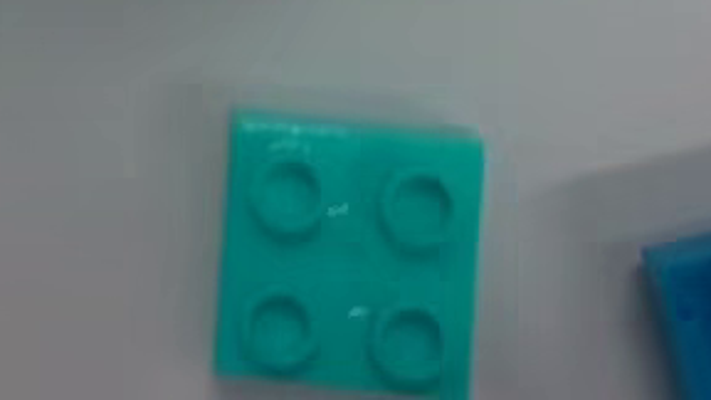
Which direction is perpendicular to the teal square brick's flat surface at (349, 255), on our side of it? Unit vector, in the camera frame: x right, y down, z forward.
(0.05, 0.22, -0.97)
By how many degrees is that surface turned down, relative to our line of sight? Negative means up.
15
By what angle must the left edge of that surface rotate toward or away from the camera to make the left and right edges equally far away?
Turn it away from the camera by 3 degrees.
